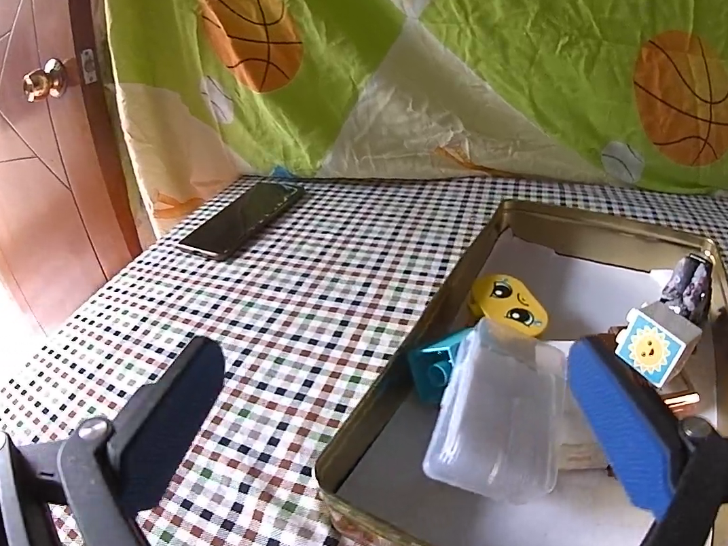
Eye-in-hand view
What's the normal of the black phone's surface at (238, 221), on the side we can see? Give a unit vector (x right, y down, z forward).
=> x=-0.10, y=-0.80, z=-0.59
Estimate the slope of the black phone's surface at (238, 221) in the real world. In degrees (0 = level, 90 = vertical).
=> 1 degree
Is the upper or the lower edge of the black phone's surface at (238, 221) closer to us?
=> lower
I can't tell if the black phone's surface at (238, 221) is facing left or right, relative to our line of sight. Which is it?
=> left
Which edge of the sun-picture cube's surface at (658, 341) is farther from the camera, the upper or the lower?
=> lower
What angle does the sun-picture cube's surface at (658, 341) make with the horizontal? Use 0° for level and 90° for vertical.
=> 79 degrees
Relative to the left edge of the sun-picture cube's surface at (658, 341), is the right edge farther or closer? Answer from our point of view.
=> closer
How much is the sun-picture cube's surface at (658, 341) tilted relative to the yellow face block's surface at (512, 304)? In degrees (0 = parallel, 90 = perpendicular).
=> 80 degrees
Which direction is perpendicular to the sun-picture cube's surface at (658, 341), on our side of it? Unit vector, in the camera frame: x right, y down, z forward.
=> x=-0.91, y=0.14, z=-0.39
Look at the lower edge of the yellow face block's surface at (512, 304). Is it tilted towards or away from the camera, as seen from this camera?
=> towards
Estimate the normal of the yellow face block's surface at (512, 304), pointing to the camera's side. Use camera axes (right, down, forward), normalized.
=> x=-0.06, y=-0.80, z=-0.60
